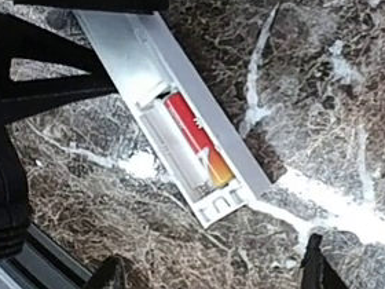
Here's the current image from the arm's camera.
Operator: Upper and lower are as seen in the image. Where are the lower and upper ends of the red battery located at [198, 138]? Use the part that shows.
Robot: [226, 183] and [171, 94]
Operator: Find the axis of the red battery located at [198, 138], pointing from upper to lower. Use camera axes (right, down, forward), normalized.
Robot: [0.52, 0.85, -0.06]
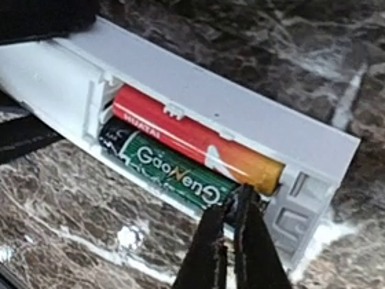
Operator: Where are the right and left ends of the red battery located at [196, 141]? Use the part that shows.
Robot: [279, 181] and [115, 99]
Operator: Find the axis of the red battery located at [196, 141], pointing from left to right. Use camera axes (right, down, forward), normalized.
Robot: [0.84, 0.43, -0.32]
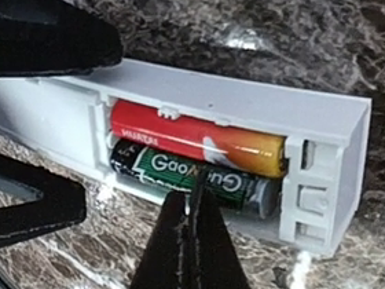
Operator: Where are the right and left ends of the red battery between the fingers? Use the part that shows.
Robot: [288, 160] and [110, 118]
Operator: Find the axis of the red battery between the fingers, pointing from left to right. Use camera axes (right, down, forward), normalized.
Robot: [0.86, 0.22, -0.47]
